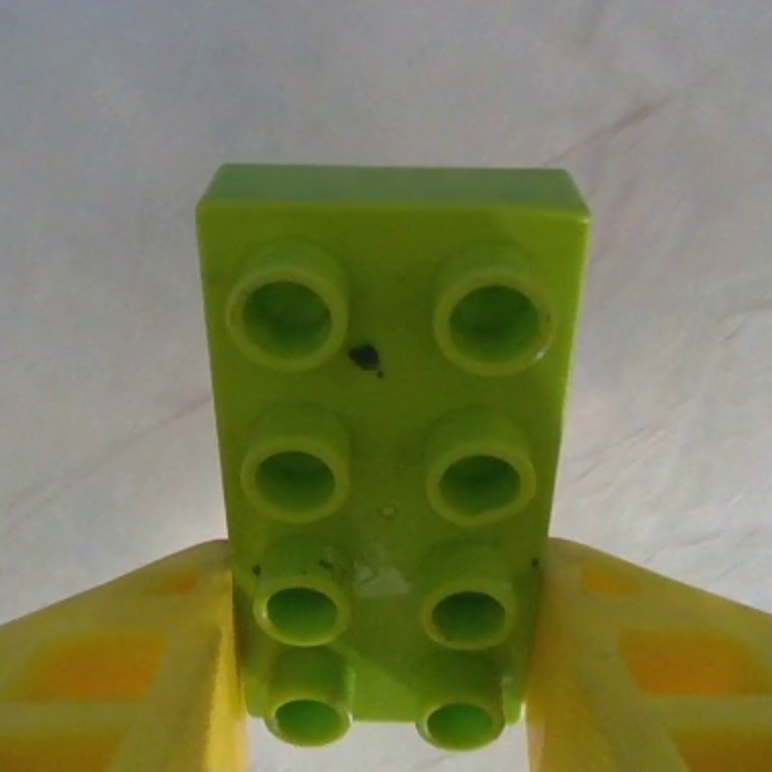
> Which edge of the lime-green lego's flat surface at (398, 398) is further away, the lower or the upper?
The lower edge.
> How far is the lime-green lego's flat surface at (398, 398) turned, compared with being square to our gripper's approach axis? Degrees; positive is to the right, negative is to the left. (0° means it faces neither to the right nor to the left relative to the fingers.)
0
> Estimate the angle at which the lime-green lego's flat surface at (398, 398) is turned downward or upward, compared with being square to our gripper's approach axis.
Upward by 4°.
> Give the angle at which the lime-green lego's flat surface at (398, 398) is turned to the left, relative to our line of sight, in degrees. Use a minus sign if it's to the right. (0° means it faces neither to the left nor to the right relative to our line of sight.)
-1
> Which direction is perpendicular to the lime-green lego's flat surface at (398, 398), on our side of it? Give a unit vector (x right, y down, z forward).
x=0.01, y=0.49, z=-0.87
